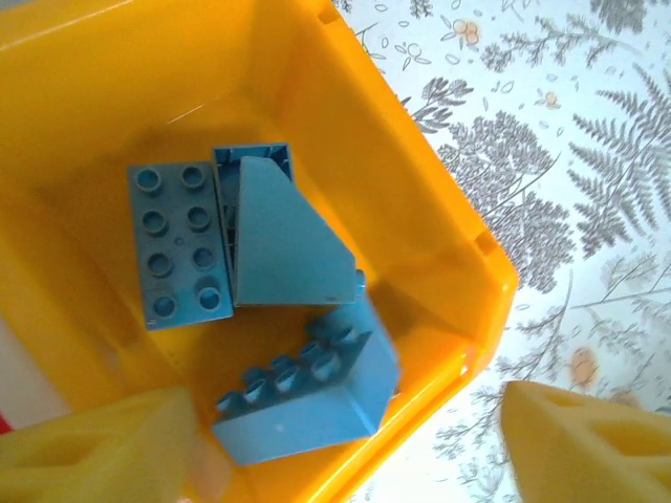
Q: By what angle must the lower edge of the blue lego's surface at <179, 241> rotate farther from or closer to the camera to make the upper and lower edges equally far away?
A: turn it farther from the camera by 8 degrees
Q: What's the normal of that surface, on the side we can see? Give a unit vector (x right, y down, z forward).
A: [0.28, -0.11, -0.95]
